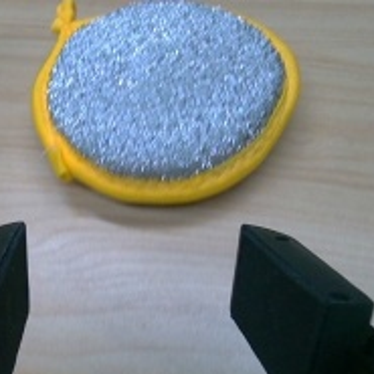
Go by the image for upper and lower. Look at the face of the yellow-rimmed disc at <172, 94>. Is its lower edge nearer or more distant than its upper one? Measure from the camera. nearer
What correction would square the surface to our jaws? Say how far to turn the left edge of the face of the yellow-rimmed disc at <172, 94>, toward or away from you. turn it 10° toward me
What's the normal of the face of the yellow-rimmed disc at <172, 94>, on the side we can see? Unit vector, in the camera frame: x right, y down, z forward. [0.01, -0.56, -0.83]
